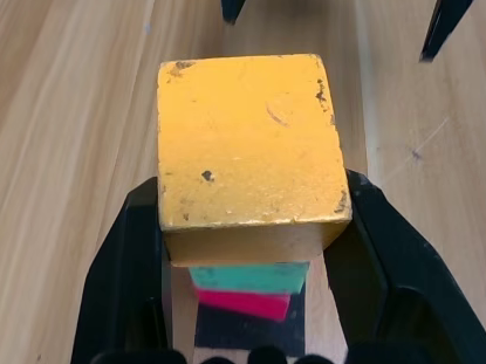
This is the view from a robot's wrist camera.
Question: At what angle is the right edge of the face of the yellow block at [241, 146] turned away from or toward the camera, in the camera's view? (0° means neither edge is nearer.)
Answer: away from the camera by 3°

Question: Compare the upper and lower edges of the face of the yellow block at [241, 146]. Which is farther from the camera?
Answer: the upper edge

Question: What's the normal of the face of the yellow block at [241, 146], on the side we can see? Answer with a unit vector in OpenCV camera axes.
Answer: x=0.05, y=-0.37, z=-0.93

